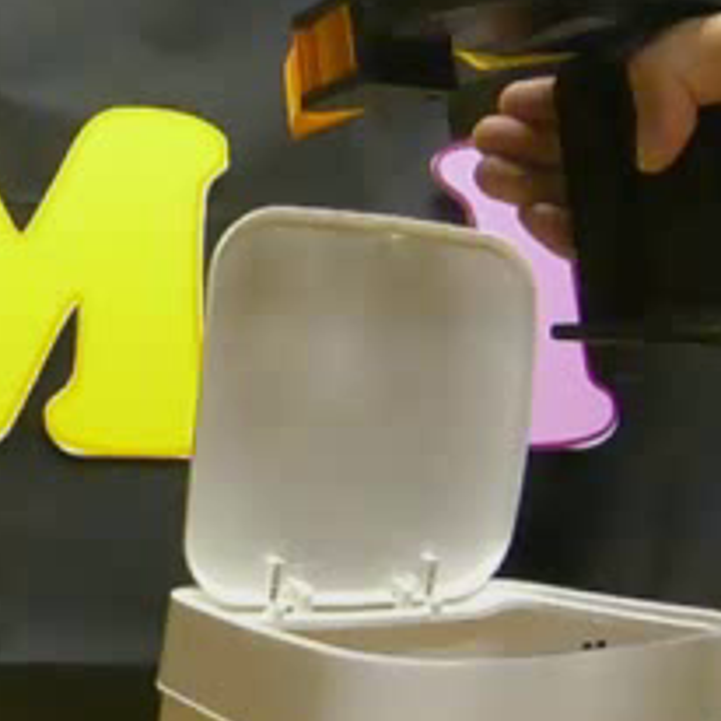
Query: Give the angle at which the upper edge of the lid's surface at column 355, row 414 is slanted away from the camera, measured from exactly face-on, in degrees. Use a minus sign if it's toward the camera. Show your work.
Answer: Normal (right, down, forward): (0.46, 0.04, -0.88)
Result: -6
